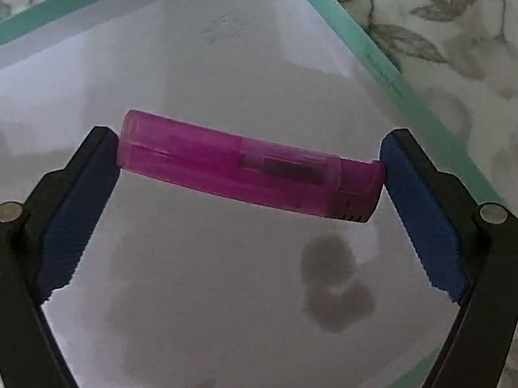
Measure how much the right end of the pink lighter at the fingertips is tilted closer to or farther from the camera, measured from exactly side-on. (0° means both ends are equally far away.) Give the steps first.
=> Ends: right <381, 200>; left <120, 132>
Axis, left to right (right, down, forward): x=0.97, y=0.25, z=0.04
Result: 0 degrees
